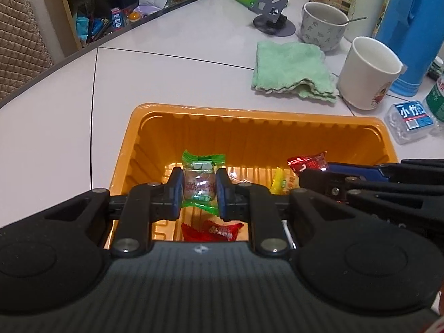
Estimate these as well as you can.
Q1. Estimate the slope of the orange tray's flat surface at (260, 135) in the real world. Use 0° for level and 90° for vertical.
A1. 76°

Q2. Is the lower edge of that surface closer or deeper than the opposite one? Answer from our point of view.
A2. deeper

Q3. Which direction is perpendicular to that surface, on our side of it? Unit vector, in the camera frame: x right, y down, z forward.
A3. [-0.02, 0.74, -0.68]

